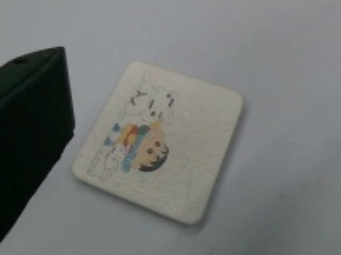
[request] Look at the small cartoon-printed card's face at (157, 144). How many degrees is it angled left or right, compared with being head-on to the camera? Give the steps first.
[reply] Normal (right, down, forward): x=-0.17, y=-0.31, z=-0.94
Result: 12 degrees left.
